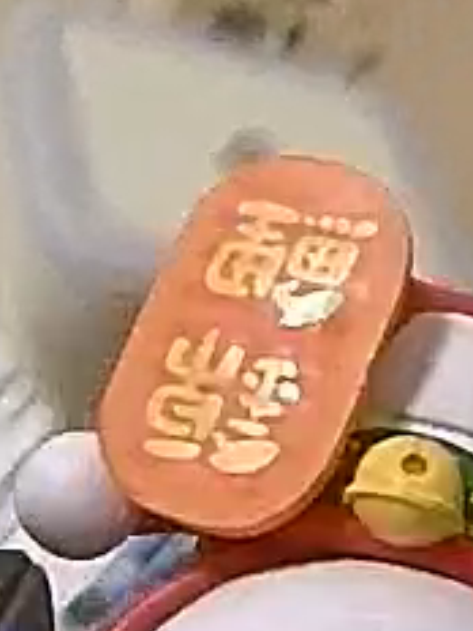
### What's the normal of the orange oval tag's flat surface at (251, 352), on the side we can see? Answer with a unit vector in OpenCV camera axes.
[-0.31, -0.44, -0.84]

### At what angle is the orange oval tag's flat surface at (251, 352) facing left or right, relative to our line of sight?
20° left

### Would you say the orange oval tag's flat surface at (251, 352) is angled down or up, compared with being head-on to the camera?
up

